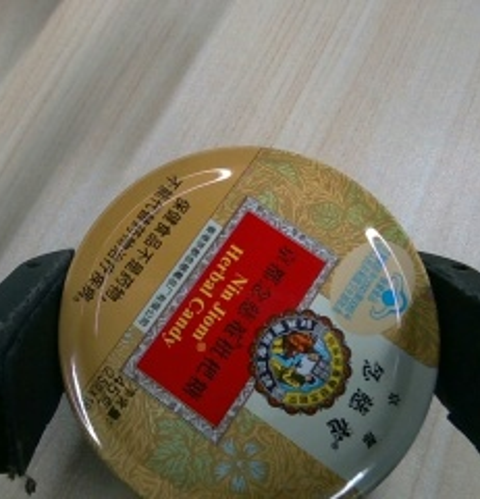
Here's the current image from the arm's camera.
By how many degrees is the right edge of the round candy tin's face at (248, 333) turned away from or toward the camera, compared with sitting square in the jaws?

1° away from the camera

